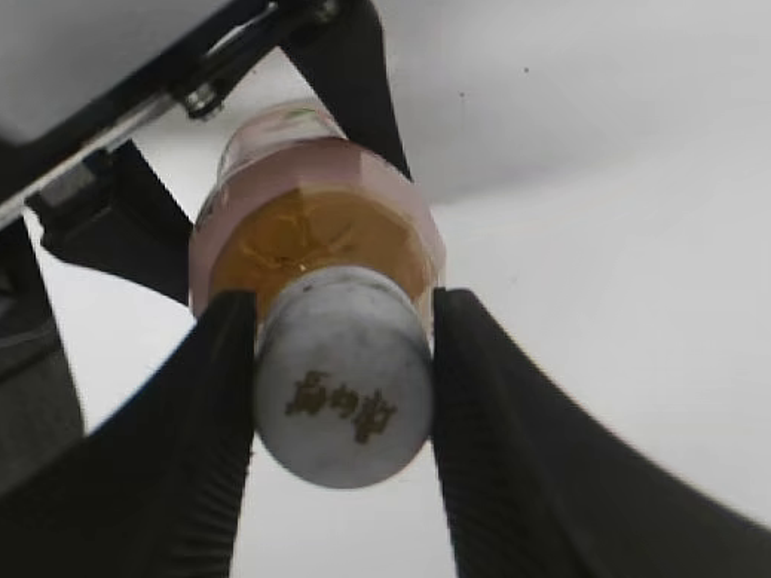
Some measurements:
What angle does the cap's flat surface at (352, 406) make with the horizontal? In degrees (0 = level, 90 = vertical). 3°
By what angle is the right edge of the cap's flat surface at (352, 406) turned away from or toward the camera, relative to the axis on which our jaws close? away by 3°
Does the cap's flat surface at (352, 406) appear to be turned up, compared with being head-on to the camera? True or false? false
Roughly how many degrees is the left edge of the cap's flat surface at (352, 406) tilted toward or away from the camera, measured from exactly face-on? toward by 5°
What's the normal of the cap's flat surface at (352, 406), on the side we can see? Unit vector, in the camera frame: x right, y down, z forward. [0.13, 0.28, -0.95]
